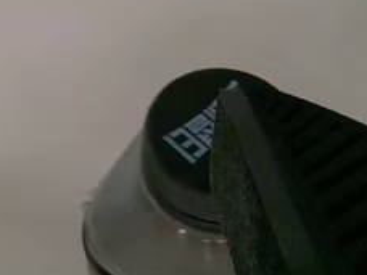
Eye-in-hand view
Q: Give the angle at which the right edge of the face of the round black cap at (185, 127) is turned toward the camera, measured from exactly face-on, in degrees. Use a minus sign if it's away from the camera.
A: -2
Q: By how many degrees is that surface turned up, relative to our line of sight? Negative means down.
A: 32
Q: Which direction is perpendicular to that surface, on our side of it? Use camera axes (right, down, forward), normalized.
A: x=0.03, y=-0.51, z=-0.86
